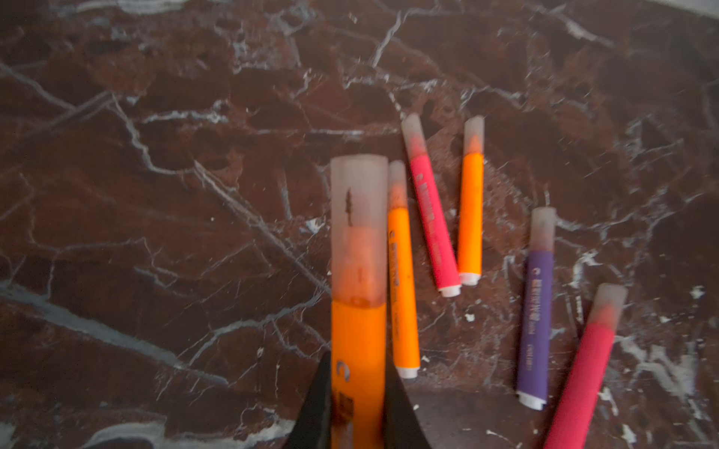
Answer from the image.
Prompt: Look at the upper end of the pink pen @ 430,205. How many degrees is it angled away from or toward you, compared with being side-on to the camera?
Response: 20° away from me.

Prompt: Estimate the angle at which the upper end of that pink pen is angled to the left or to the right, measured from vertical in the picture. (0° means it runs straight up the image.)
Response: 14° to the left.

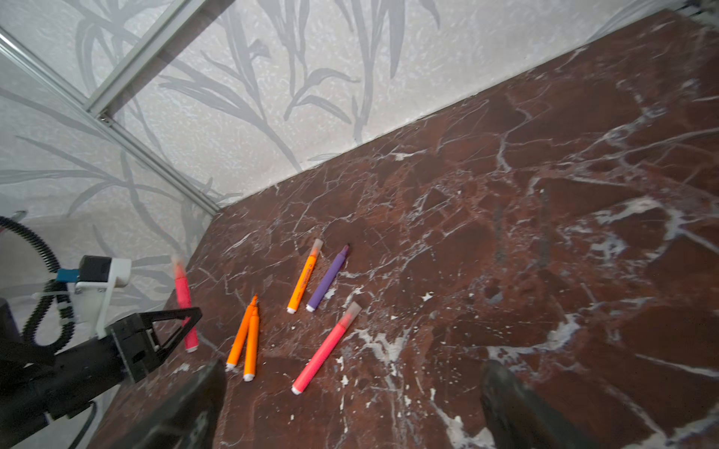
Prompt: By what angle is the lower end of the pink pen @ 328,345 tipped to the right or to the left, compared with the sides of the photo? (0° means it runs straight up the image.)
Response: 36° to the left.

